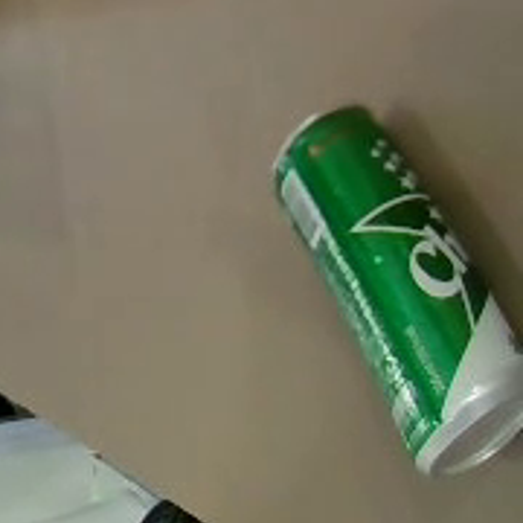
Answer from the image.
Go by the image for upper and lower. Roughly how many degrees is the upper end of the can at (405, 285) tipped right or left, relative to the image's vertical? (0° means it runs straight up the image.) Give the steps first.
Ends: upper (303, 124); lower (493, 454)
Result: Left by 30°.
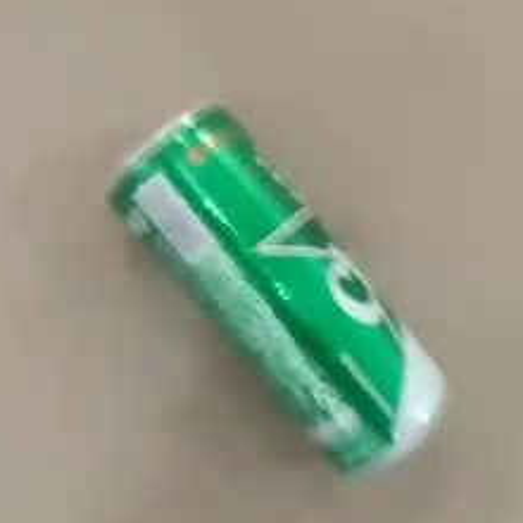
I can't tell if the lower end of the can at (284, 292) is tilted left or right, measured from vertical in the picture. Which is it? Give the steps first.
Ends: lower (414, 450); upper (153, 135)
Result: Right.
